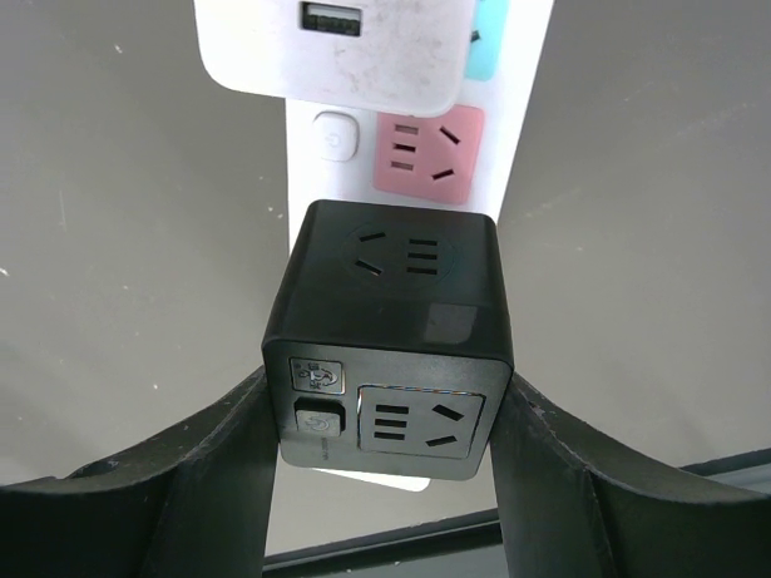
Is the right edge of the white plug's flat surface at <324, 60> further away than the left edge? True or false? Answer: false
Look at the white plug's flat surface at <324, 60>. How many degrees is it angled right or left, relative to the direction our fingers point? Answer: left by 7 degrees
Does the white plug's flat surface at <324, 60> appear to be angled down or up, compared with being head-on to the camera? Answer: down
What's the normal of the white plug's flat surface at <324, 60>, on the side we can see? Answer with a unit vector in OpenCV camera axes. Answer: x=-0.14, y=0.55, z=-0.82
